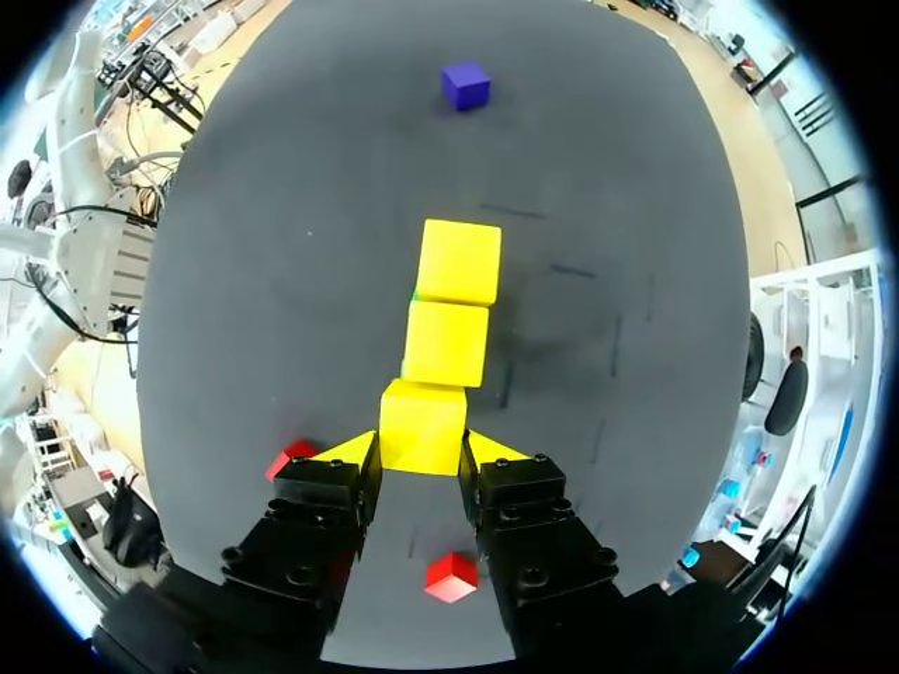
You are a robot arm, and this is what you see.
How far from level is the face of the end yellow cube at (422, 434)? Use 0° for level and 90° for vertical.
2°

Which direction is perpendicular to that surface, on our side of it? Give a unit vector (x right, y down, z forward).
x=0.02, y=0.06, z=-1.00

